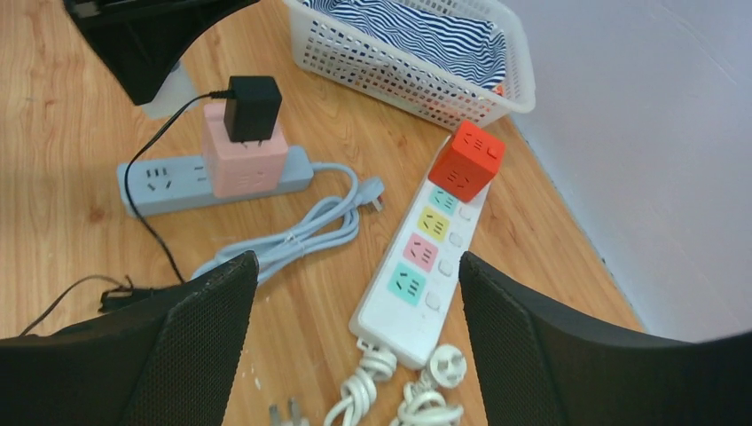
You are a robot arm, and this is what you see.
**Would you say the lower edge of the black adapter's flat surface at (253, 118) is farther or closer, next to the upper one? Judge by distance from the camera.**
Farther

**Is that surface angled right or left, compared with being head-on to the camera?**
Right

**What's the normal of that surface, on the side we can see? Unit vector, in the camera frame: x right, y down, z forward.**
(0.37, 0.85, -0.38)

